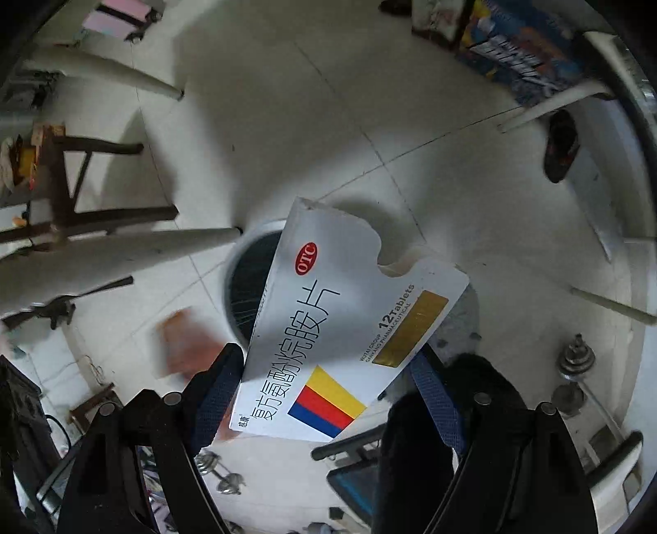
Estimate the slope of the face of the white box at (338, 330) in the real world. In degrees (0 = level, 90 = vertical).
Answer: 20 degrees.
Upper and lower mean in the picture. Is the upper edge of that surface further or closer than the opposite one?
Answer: Closer.
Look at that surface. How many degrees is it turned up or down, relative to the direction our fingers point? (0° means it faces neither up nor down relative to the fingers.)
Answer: 9 degrees down.
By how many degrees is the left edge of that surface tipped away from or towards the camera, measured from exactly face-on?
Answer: 7 degrees towards.
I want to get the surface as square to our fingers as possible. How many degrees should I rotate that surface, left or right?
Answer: Turn it 3 degrees left.
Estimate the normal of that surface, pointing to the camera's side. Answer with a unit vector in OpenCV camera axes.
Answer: [0.07, 0.37, -0.93]
